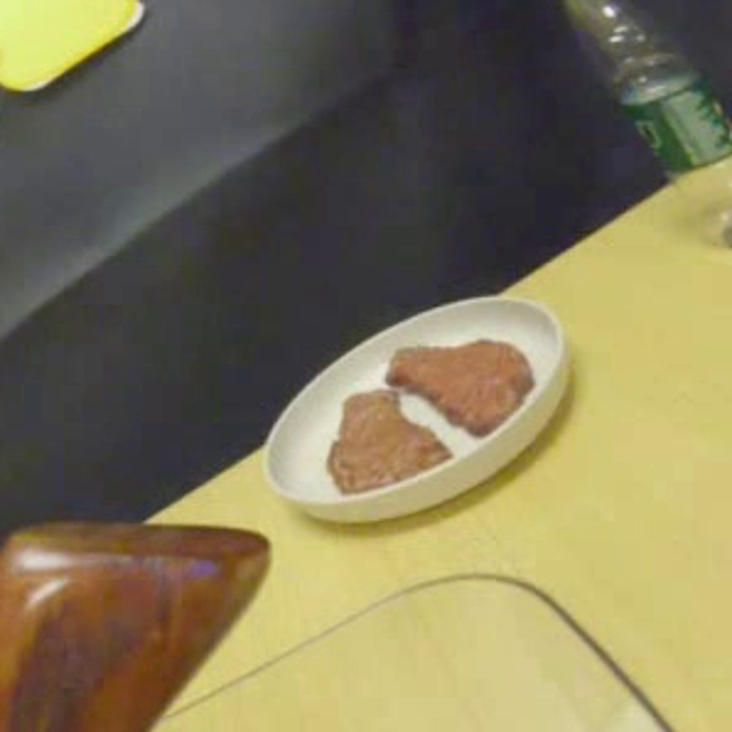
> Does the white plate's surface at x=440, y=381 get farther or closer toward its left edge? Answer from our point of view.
Farther
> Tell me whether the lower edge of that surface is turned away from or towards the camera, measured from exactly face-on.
Towards
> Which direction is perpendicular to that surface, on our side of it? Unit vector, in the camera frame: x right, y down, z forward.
x=-0.46, y=-0.78, z=-0.42
